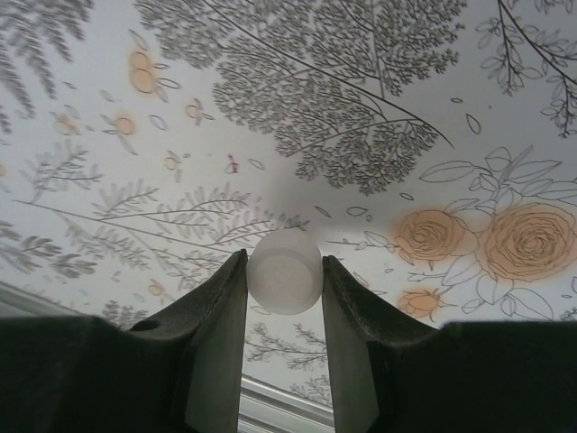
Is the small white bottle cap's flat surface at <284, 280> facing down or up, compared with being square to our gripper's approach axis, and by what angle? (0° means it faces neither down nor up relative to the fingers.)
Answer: up by 30°
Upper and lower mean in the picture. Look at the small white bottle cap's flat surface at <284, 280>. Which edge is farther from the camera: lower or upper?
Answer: lower
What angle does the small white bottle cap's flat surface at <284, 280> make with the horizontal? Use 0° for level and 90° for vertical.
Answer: 12°
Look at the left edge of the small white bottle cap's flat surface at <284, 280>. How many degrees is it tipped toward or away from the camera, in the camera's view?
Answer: away by 4°
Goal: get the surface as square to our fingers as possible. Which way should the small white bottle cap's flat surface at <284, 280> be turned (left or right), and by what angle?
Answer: turn it right by 3°
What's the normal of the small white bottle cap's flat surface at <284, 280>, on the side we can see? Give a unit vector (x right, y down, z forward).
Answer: x=-0.06, y=0.35, z=-0.94
